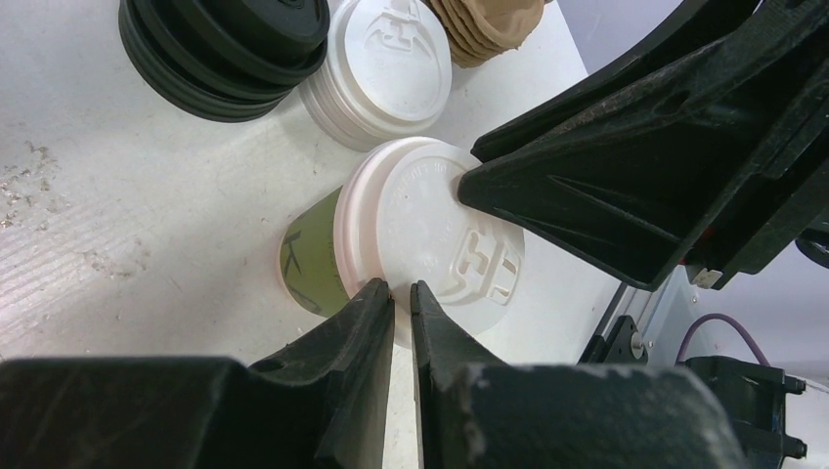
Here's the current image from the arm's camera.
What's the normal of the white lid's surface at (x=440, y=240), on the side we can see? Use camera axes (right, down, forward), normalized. (0.54, -0.14, -0.83)
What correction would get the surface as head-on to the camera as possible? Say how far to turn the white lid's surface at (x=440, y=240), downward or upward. Turn it downward by 9 deg.
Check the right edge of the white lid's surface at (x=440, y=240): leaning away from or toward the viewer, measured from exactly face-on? Away from the viewer.
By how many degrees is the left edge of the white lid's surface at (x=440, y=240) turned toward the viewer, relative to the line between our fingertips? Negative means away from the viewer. 33
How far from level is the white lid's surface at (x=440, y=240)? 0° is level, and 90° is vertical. 6 deg.
